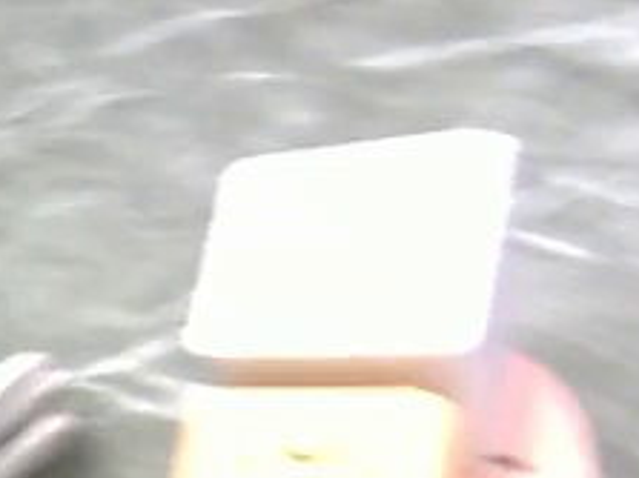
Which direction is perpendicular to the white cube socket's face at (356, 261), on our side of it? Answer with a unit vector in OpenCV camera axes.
(-0.20, -0.62, -0.76)
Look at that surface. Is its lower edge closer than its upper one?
yes
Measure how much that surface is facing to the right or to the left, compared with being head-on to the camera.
13 deg to the left
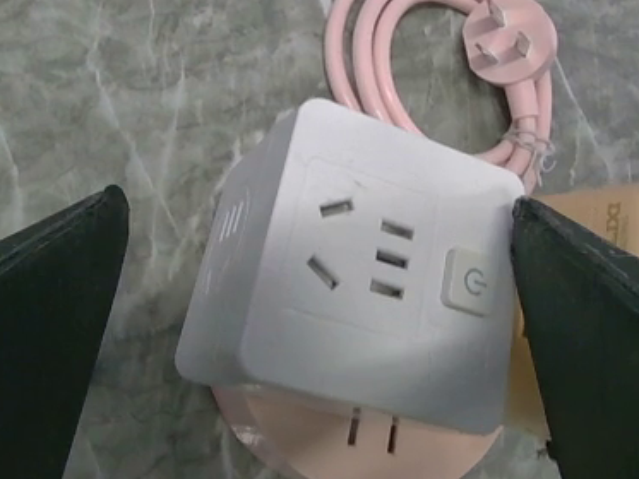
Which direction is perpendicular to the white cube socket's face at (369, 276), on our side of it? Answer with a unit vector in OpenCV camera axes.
(0.38, -0.16, -0.91)
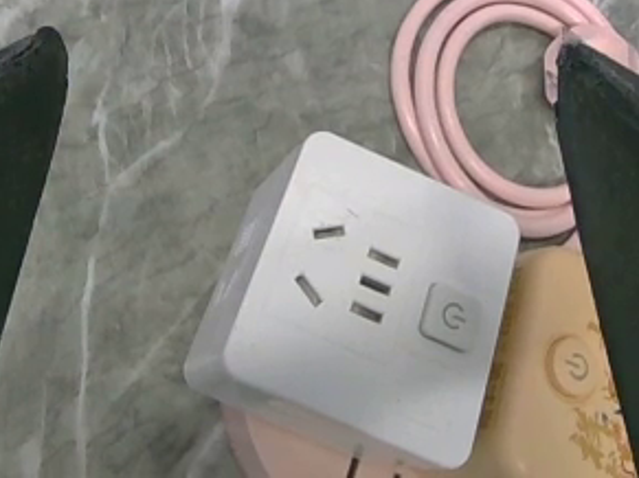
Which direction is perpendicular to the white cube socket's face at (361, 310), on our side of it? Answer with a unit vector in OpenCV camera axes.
(0.27, -0.17, -0.95)
